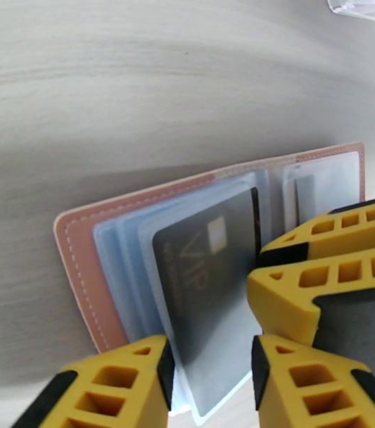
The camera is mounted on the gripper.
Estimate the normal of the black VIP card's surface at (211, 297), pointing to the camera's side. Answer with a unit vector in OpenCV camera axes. [0.61, 0.14, -0.78]
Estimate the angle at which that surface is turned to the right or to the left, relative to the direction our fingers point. 41° right
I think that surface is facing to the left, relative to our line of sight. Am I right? nope
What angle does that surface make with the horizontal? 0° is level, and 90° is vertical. 7°
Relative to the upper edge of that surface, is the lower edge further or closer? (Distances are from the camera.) further
